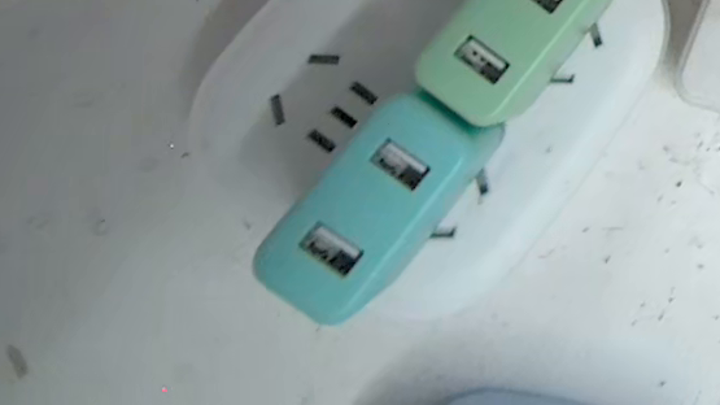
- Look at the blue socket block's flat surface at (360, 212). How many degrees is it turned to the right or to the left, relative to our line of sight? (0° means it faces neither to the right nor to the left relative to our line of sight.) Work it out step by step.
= Normal (right, down, forward): [-0.23, 0.12, -0.97]
Result: To the left by 13°.
